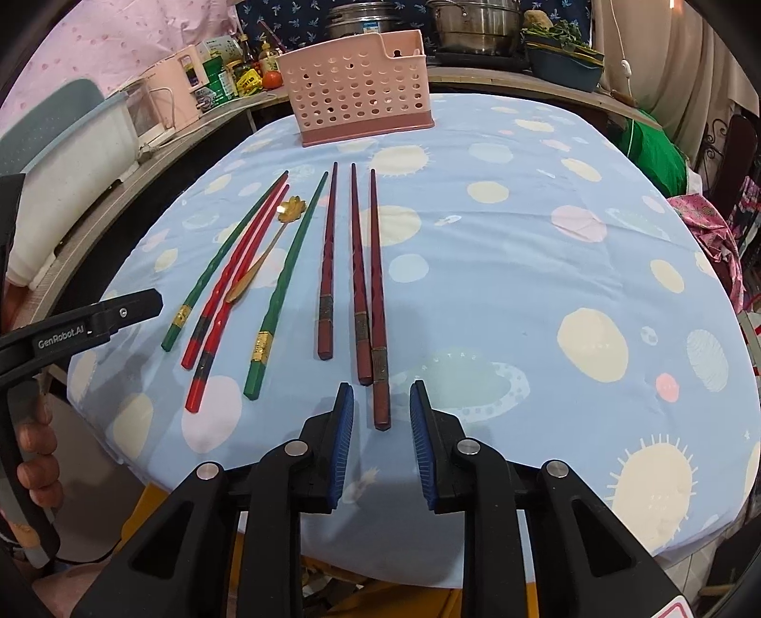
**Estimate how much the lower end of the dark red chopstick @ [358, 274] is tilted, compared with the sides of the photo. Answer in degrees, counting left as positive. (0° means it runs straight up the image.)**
-3

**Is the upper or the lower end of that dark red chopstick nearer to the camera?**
lower

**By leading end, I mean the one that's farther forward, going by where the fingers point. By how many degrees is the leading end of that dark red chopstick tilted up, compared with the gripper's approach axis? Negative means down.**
39

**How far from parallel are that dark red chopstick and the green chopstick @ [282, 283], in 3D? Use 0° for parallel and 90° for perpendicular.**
8 deg

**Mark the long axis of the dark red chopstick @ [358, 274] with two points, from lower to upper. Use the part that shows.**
[366, 385] and [353, 163]

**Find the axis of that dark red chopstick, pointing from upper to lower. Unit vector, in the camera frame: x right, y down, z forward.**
(0.09, 0.78, -0.62)

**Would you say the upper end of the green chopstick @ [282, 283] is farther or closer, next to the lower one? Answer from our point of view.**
farther

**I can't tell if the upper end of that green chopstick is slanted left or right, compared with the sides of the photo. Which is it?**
right

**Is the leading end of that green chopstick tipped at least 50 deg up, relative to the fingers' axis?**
nope

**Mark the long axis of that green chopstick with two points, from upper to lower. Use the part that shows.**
[327, 171] and [249, 399]

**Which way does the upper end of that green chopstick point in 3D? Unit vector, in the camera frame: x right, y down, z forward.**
(0.05, -0.80, 0.60)

